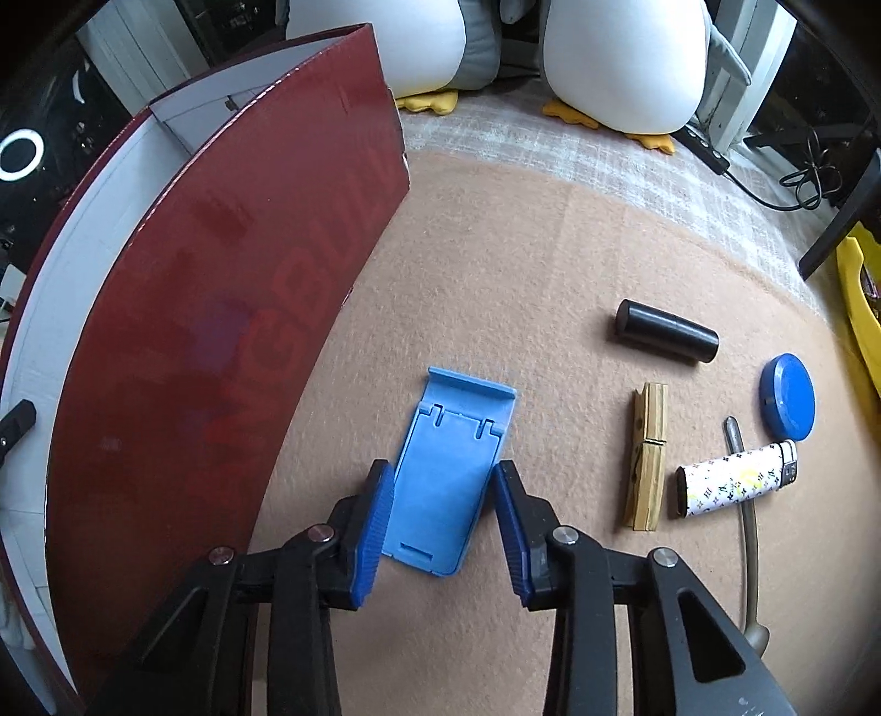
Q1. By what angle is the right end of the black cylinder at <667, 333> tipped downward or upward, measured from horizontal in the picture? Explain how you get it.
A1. Ends: right <717, 353>; left <615, 315>
Result: 20 degrees downward

